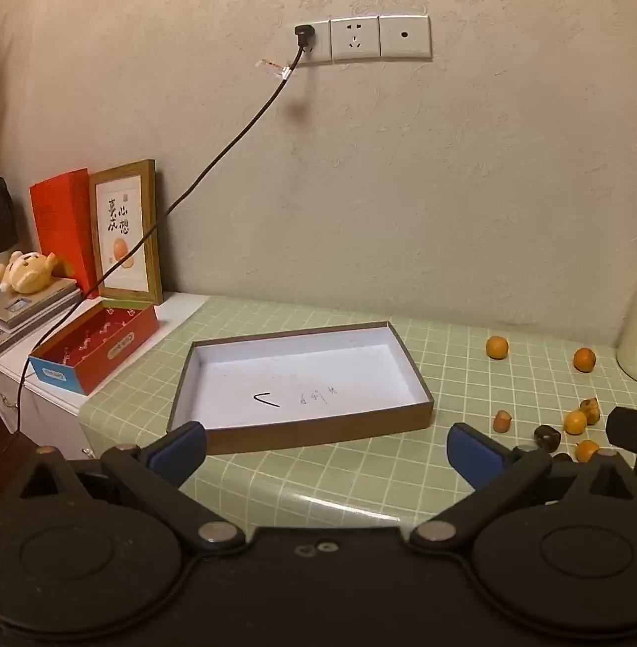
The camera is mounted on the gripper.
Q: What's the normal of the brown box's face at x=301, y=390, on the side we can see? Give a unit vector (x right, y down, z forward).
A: [-0.05, -0.87, -0.49]
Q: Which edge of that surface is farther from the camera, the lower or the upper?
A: upper
